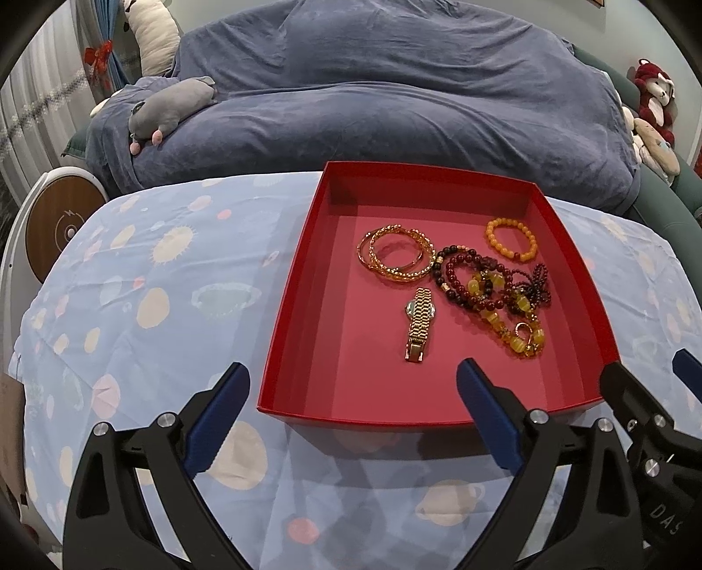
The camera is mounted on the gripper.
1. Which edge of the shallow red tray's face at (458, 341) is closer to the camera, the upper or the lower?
the lower edge
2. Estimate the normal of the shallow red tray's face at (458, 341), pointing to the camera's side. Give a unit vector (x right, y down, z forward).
x=-0.05, y=-0.59, z=-0.81
